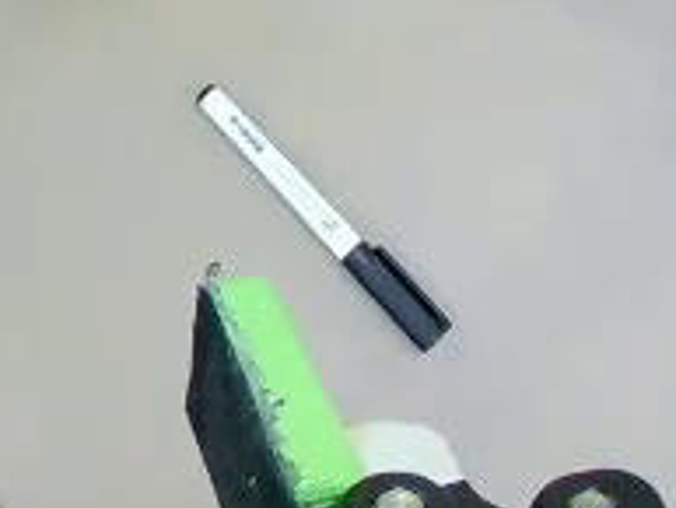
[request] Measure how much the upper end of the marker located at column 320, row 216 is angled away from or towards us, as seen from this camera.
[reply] 8° away from us
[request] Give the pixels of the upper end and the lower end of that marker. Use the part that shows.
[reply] column 200, row 94 and column 438, row 339
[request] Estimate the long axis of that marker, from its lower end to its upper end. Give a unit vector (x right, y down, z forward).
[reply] [-0.70, -0.71, 0.11]
